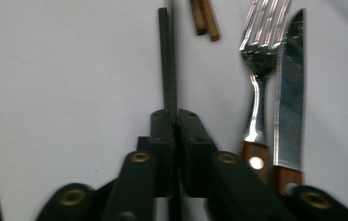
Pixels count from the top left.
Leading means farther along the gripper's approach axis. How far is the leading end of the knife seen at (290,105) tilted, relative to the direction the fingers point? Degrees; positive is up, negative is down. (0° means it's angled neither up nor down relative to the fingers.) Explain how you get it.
Ends: upper (295,11); lower (284,195)
Axis, lower to upper (right, down, forward): x=0.24, y=-0.91, z=0.35
Fingers: x=-0.11, y=-0.29, z=0.95
Result: 53
